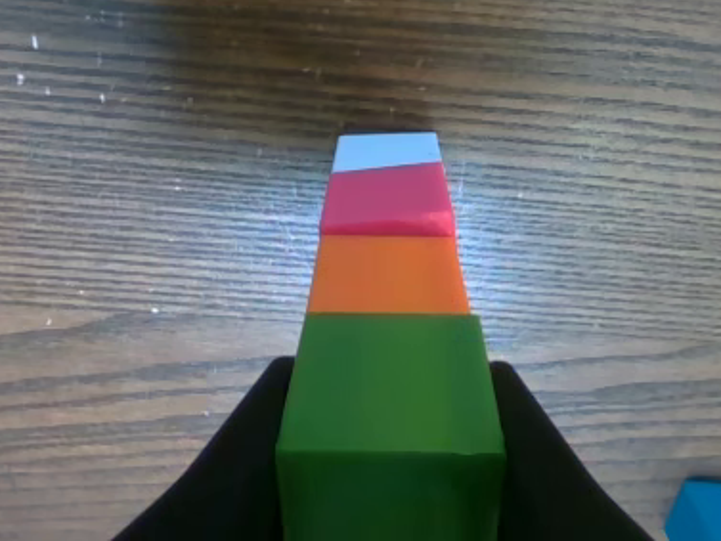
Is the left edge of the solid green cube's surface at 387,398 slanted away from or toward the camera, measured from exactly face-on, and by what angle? 0 degrees.
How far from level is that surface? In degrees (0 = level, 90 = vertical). 85 degrees.
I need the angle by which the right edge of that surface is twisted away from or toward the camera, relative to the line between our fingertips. 1 degree toward.
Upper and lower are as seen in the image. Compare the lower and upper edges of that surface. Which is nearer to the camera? Lower.
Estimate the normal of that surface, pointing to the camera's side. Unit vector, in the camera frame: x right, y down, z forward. [-0.02, -0.82, -0.57]
